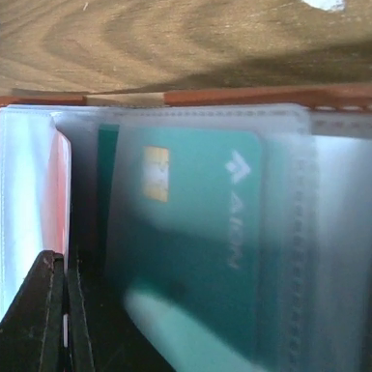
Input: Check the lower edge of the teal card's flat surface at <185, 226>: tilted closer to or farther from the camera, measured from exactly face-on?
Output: Farther.
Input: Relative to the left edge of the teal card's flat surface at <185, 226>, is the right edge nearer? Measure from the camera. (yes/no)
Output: Yes.
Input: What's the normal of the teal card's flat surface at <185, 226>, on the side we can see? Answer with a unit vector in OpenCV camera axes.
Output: (-0.58, 0.12, -0.80)
